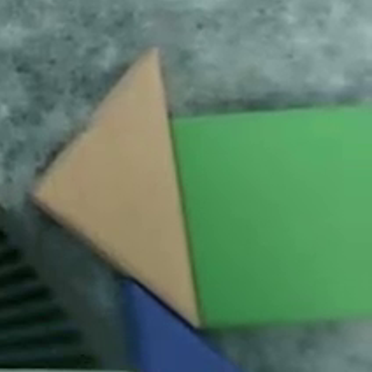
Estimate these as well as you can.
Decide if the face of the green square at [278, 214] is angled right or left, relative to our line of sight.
right
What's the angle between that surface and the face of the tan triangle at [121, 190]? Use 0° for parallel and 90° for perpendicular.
2°
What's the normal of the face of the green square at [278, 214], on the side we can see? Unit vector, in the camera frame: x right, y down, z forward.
x=0.33, y=-0.03, z=-0.94
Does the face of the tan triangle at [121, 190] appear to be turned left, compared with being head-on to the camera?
nope
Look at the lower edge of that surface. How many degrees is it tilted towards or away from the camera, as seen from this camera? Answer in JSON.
{"direction": "towards", "degrees": 3}
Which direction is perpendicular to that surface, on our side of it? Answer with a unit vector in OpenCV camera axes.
x=0.34, y=-0.06, z=-0.94
